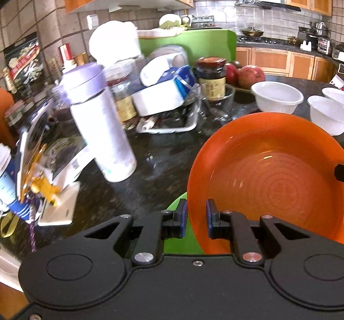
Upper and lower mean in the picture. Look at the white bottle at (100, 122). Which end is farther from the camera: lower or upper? Lower
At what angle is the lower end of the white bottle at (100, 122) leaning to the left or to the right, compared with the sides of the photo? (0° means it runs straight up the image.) Right by 21°
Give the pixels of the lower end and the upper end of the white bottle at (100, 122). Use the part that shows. (125, 178) and (81, 65)
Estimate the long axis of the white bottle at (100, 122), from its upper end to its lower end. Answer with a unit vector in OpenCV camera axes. x=0.17, y=0.74, z=0.65
